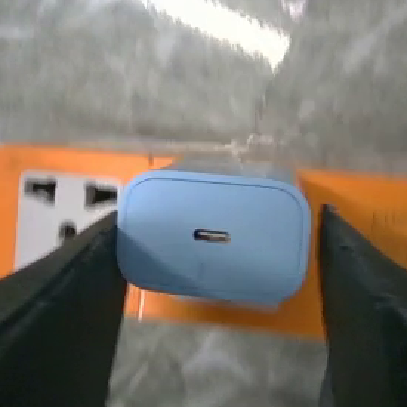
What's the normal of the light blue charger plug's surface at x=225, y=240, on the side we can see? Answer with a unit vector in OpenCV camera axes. x=-0.22, y=0.11, z=-0.97
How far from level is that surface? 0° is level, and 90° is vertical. 3 deg
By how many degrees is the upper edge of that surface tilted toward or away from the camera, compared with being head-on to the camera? 10 deg toward
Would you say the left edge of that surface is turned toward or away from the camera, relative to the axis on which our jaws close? away
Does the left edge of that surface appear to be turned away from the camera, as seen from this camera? yes
